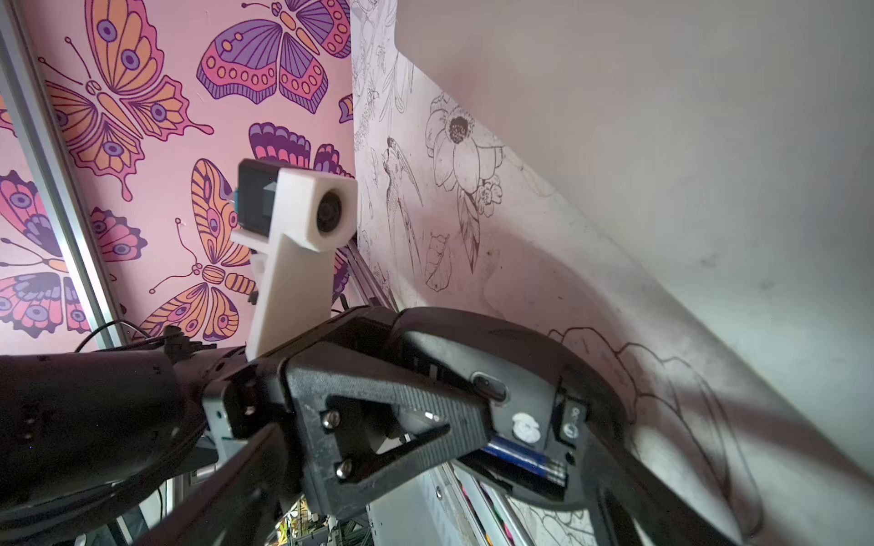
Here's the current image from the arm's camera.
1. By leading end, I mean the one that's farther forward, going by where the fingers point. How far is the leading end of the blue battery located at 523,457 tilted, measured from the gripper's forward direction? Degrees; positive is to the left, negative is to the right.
64
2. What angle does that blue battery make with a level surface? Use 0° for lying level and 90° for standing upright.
40 degrees
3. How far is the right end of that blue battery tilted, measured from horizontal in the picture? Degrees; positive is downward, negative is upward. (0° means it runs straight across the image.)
25
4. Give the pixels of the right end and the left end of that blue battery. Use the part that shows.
566,477 and 484,439
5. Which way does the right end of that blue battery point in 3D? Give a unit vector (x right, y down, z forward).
[0.91, 0.22, -0.36]
